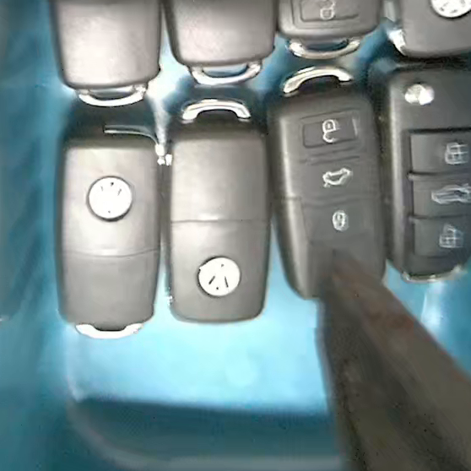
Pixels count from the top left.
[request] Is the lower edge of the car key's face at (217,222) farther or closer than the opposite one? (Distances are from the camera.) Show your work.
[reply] Normal (right, down, forward): [0.18, 0.54, -0.82]
Result: farther
